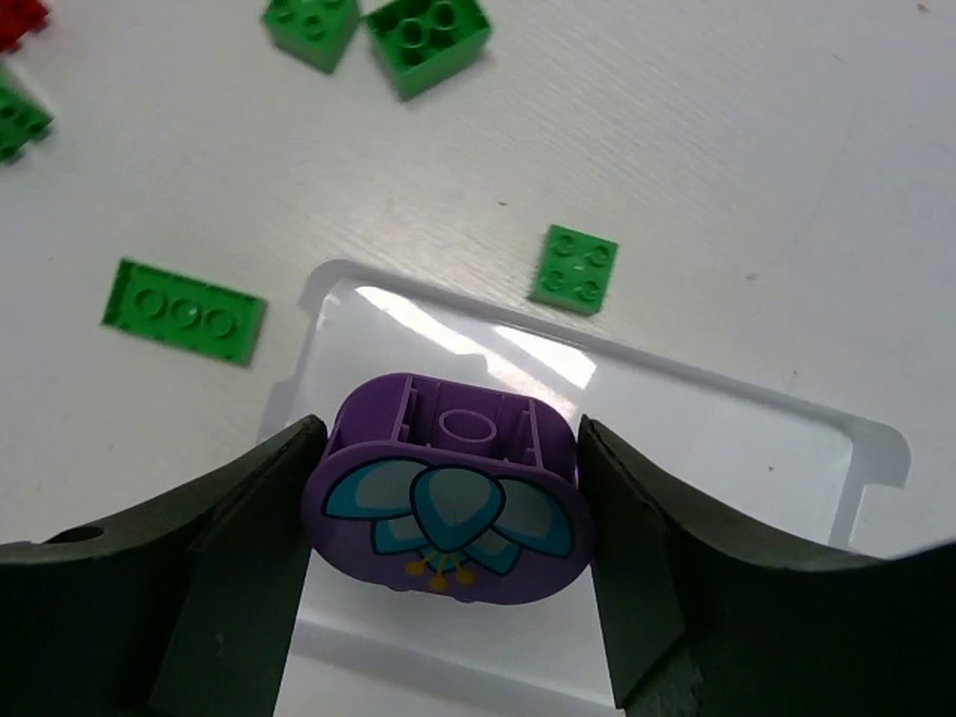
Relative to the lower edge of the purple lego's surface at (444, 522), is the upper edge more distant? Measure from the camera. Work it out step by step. Normal (right, down, forward): (-0.02, 0.39, -0.92)
Result: No.
